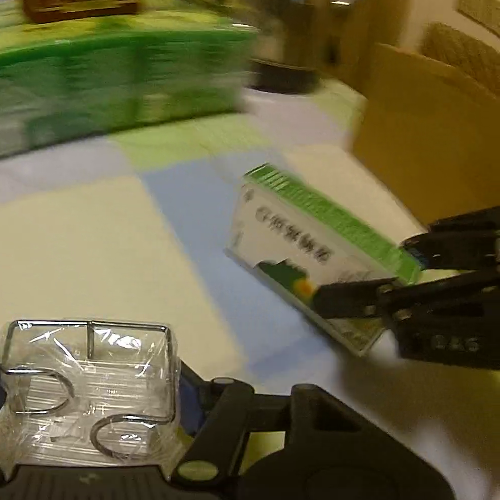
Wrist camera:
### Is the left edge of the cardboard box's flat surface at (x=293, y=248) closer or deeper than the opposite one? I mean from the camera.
deeper

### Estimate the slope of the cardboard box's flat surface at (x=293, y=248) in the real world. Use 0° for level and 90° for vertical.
86 deg

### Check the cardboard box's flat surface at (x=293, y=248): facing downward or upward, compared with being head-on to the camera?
downward

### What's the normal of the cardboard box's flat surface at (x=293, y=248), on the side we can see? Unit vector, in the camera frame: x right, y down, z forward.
x=-0.55, y=0.40, z=-0.74

